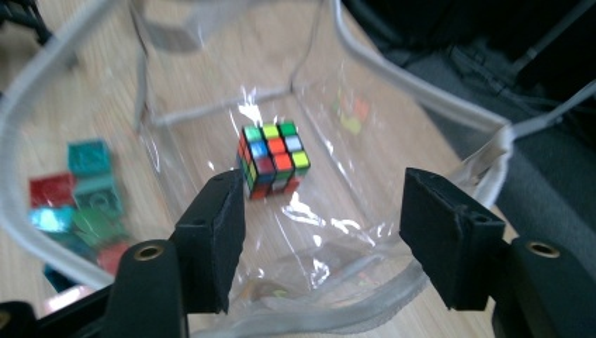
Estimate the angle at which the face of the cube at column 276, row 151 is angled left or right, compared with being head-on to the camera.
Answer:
13° right.
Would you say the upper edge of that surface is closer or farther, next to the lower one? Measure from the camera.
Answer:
Farther.
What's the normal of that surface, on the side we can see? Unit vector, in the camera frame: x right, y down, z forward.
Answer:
(0.25, -0.47, -0.85)
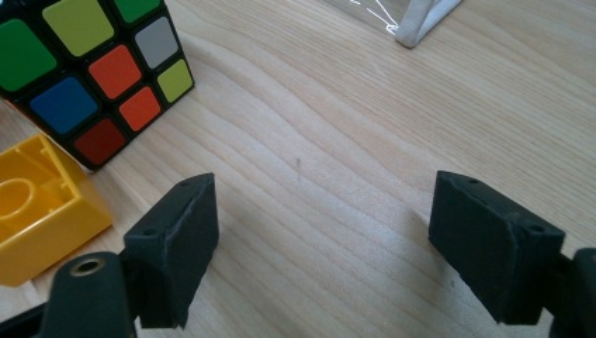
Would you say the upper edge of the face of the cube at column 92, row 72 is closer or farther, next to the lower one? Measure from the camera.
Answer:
Closer.
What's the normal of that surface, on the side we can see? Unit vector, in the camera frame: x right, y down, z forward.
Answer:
(0.83, 0.46, -0.31)
